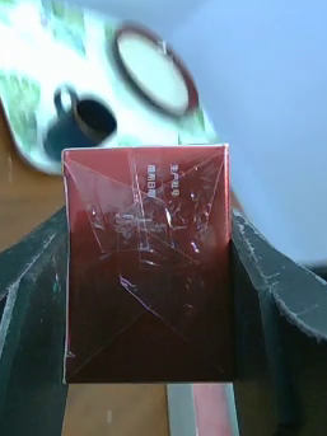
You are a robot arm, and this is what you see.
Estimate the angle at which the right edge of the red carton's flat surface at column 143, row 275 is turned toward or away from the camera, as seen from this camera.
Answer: 7 degrees toward.
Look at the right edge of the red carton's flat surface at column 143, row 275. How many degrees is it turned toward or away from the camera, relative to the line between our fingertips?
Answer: 3 degrees toward.
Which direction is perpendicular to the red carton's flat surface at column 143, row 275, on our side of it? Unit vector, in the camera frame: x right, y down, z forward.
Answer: (-0.08, 0.00, -1.00)
